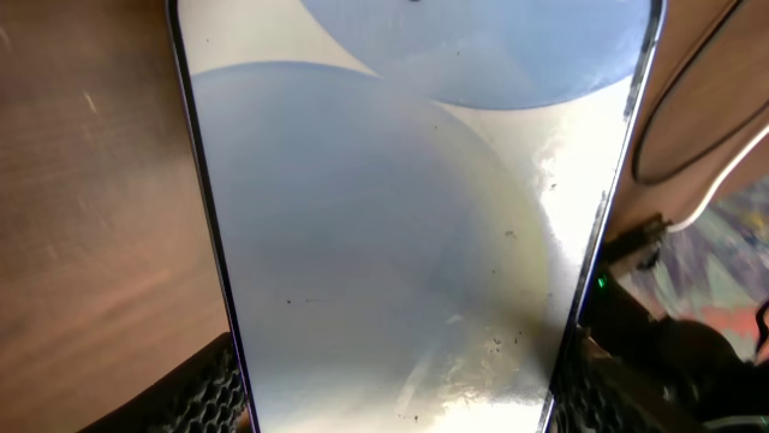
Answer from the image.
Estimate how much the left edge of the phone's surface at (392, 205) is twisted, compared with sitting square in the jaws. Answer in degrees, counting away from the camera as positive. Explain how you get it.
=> Normal (right, down, forward): x=0.02, y=0.44, z=-0.90
Line between the fingertips: x=1.00, y=0.01, z=0.00
Result: -1
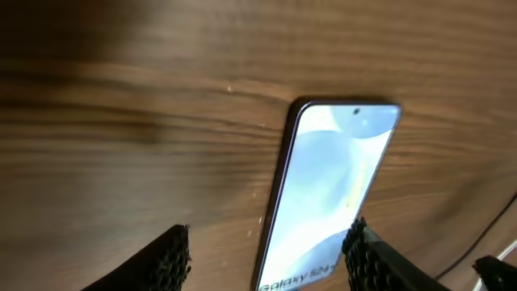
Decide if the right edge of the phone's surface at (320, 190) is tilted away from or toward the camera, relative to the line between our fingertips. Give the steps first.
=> Normal (right, down, forward): x=0.40, y=0.47, z=-0.79
Line between the fingertips: x=1.00, y=0.01, z=0.00
Result: Away from the camera.
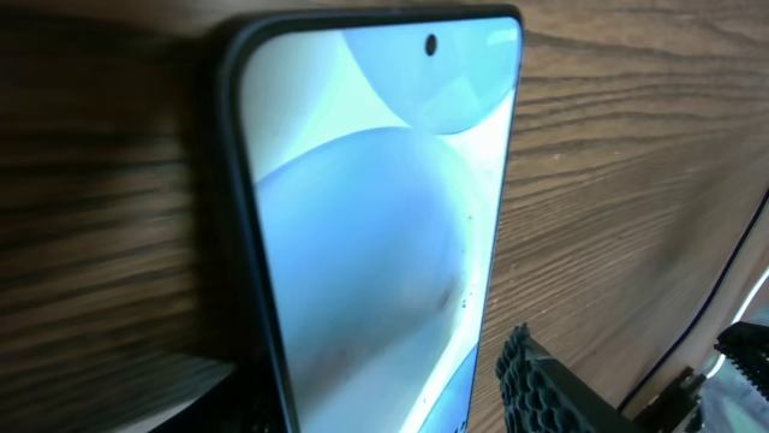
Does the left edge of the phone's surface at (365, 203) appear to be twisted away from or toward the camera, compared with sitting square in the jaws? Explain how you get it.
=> Normal (right, down, forward): x=0.59, y=0.35, z=-0.73
Line between the fingertips: x=1.00, y=0.01, z=0.00
Result: Toward the camera.
